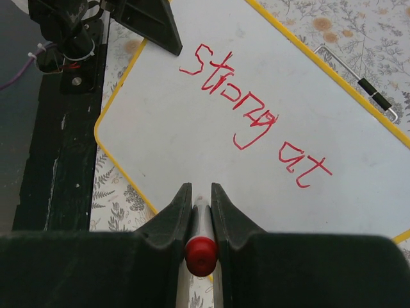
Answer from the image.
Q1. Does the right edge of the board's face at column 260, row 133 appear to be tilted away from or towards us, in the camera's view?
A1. towards

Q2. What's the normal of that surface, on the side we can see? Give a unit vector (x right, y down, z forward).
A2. [-0.41, 0.15, -0.90]

